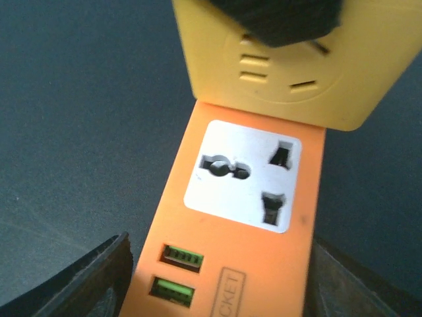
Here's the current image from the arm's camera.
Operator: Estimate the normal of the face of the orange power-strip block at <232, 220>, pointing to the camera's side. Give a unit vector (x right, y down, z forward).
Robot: [-0.05, -0.36, -0.93]
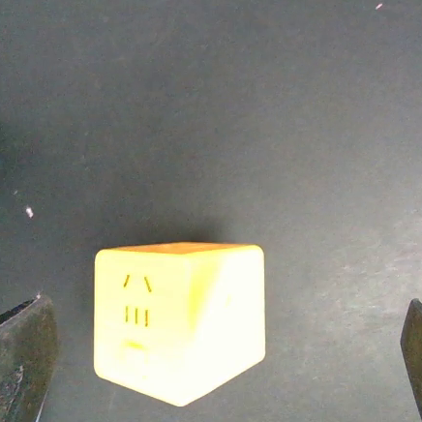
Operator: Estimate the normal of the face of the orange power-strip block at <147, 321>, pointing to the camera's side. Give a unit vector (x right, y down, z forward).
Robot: [-0.54, -0.04, -0.84]
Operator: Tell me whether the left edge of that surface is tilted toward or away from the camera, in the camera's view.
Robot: Away from the camera.
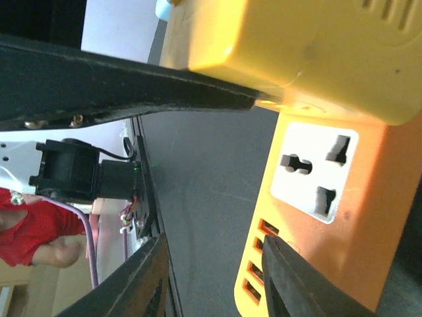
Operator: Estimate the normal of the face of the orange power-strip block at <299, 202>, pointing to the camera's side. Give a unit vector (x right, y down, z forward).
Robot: [-0.88, -0.13, -0.46]
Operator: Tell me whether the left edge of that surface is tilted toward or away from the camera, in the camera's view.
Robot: Away from the camera.
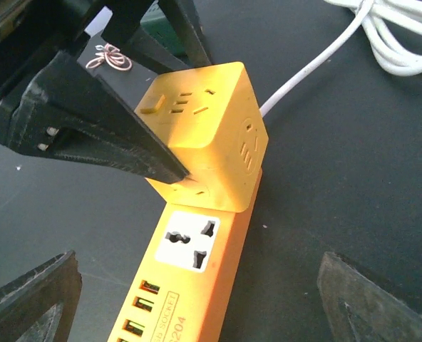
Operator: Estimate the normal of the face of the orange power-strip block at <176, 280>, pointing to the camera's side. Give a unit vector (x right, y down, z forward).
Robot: [-0.26, -0.52, -0.81]
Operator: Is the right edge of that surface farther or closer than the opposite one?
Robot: Closer.
